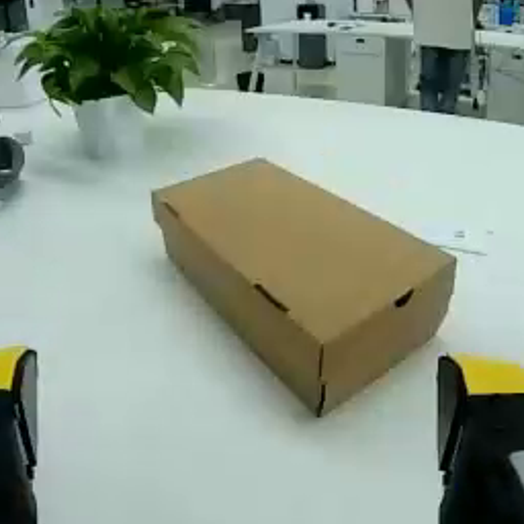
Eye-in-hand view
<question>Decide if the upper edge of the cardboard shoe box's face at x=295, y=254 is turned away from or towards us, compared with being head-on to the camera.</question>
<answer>away</answer>
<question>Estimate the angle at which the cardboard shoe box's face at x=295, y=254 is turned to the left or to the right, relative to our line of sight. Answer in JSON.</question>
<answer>{"direction": "left", "degrees": 2}</answer>
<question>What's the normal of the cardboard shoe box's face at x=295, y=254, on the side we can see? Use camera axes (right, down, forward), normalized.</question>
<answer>x=-0.06, y=-0.79, z=-0.61</answer>
